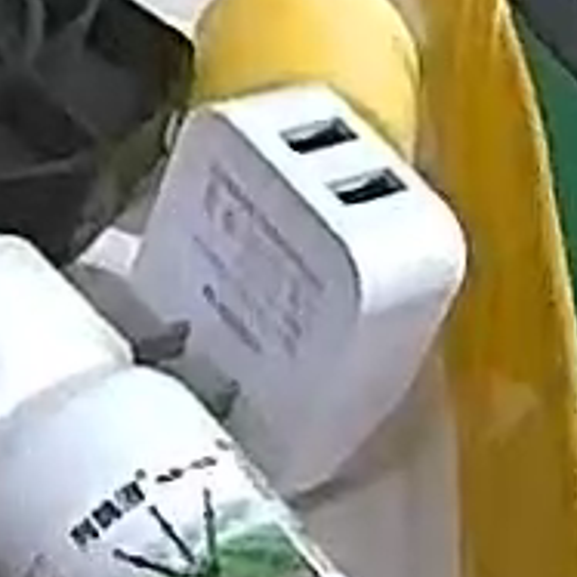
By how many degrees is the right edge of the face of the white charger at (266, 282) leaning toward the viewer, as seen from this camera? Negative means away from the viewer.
49

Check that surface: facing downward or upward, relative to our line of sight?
downward

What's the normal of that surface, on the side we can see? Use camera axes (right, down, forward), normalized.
x=-0.73, y=0.19, z=-0.65

